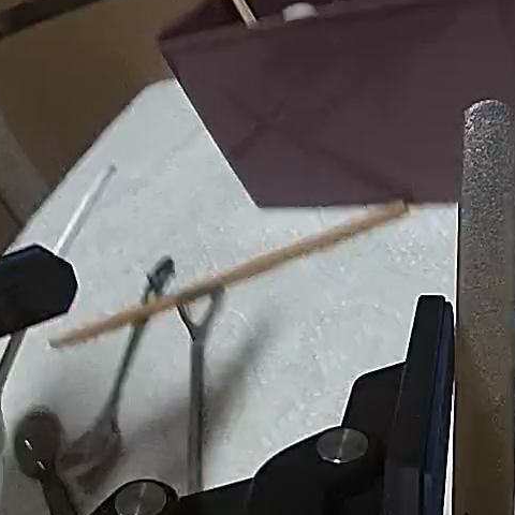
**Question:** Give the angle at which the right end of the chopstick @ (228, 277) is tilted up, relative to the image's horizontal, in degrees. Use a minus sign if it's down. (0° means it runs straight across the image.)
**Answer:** 22

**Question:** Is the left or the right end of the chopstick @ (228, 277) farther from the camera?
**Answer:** Left.

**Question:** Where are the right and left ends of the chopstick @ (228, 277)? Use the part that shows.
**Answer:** (408, 205) and (51, 347)

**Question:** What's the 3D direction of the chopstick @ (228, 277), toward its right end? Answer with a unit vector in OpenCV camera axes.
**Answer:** (0.89, -0.36, -0.26)

